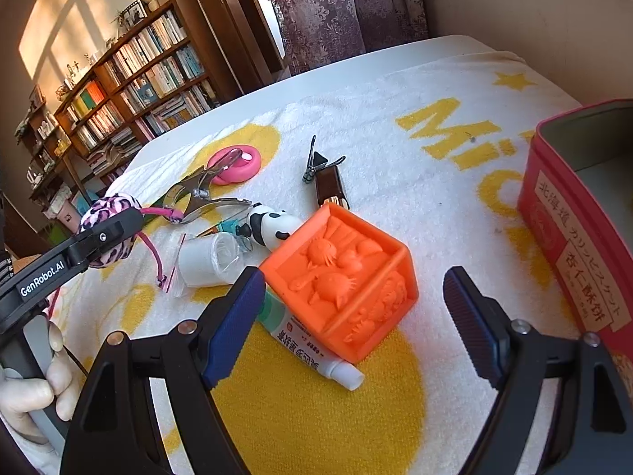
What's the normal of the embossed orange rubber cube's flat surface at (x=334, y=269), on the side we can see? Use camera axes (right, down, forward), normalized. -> (-0.39, -0.58, -0.72)
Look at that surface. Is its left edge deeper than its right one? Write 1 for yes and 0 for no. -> 1
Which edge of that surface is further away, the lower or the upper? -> Upper
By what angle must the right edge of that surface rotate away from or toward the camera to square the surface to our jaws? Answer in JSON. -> {"turn": "away", "degrees": 18}
